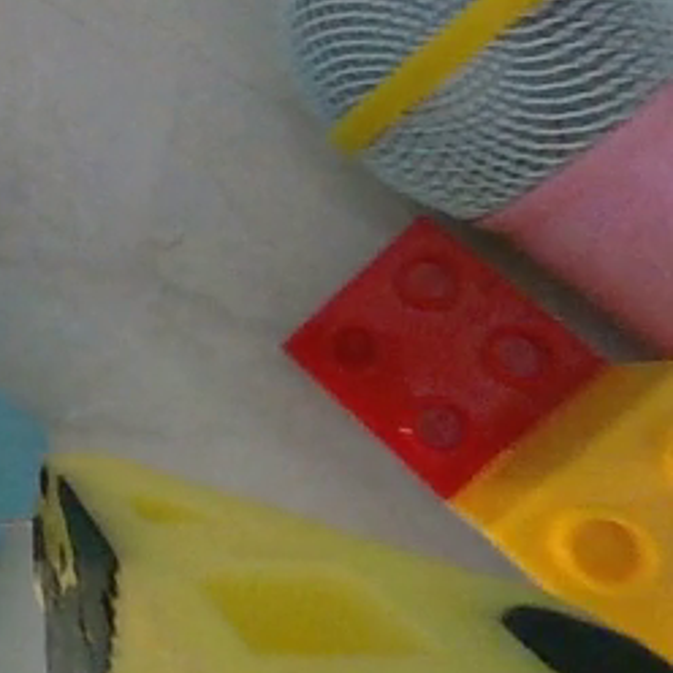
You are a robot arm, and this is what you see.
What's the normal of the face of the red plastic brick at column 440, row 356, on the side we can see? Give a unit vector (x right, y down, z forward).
[-0.01, -0.01, -1.00]
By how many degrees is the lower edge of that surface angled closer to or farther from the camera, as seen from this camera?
0 degrees
